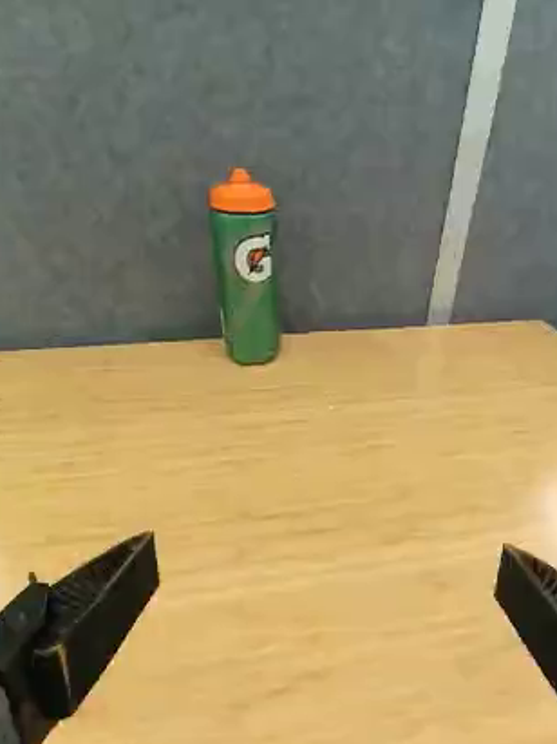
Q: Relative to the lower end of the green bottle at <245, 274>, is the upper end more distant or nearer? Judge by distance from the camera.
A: Nearer
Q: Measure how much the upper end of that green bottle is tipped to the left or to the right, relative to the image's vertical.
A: 4 degrees left
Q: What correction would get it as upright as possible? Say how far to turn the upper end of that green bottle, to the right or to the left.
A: Turn it 2 degrees left
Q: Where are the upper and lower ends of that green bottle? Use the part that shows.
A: <238, 169> and <251, 364>
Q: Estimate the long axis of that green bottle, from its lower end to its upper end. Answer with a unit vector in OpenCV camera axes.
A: (-0.01, -0.87, -0.49)
